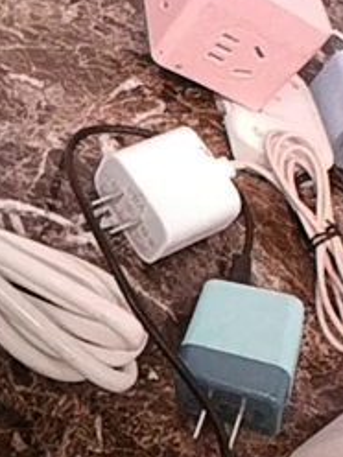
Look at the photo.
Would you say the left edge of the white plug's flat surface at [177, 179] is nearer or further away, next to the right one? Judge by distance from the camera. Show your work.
Normal (right, down, forward): (0.41, -0.47, -0.78)
Result: nearer
